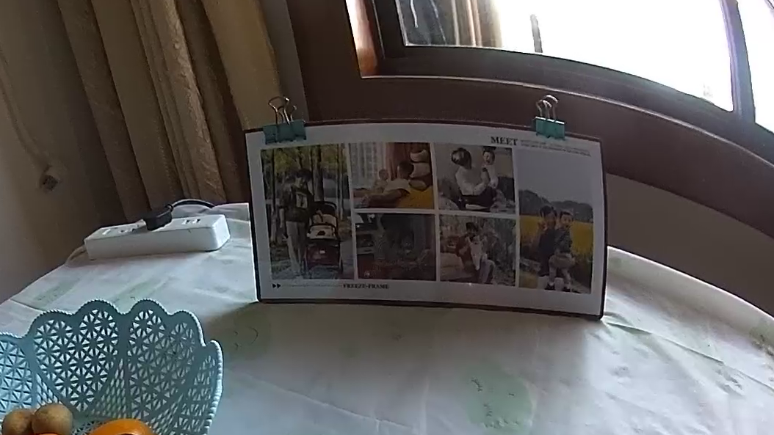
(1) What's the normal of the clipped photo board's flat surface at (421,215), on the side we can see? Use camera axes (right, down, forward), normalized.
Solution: x=-0.01, y=0.01, z=-1.00
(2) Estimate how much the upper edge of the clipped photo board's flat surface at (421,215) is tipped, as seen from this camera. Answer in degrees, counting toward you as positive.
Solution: 0
